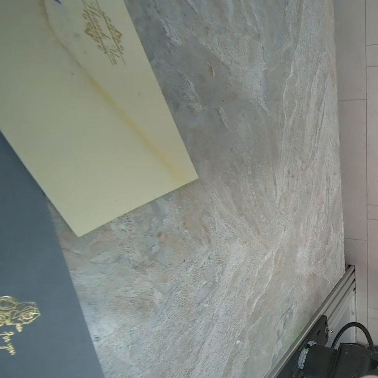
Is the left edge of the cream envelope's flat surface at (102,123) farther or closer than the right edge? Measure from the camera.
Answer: closer
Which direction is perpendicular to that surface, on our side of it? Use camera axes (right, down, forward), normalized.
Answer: (0.63, 0.01, -0.77)
